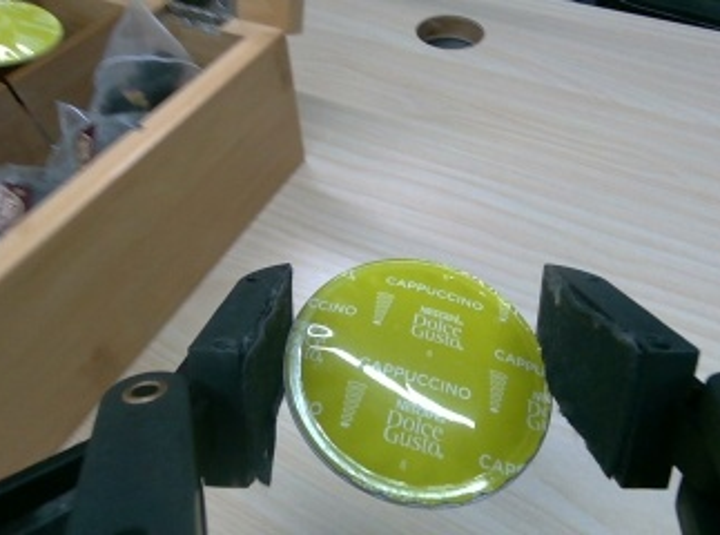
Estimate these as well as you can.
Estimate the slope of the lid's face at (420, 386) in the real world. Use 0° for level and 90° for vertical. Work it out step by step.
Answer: Normal (right, down, forward): [0.06, -0.55, -0.83]
Up: [-0.03, -0.60, -0.80]
Result: 6°
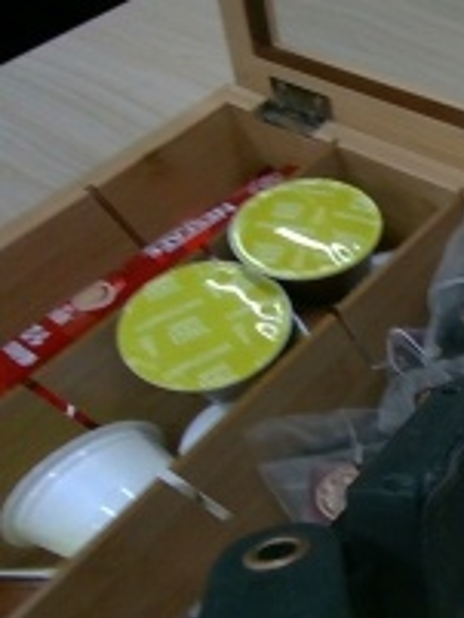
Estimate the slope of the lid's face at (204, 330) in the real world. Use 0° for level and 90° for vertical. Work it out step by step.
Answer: Normal (right, down, forward): [-0.27, -0.54, -0.80]
Up: [-0.45, -0.63, -0.63]
Result: 15°
